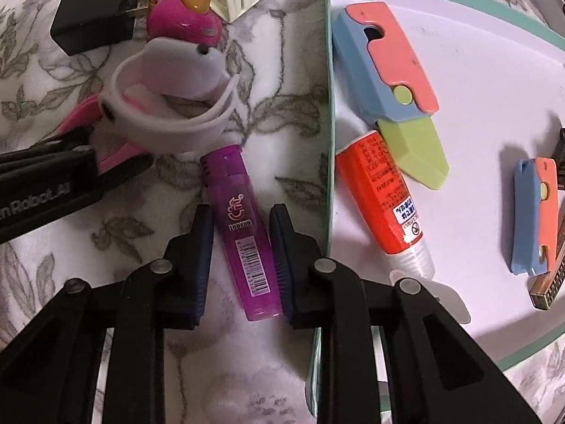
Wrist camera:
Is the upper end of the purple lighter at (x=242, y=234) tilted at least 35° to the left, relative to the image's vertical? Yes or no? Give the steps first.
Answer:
Ends: upper (x=216, y=148); lower (x=270, y=318)
Result: No.
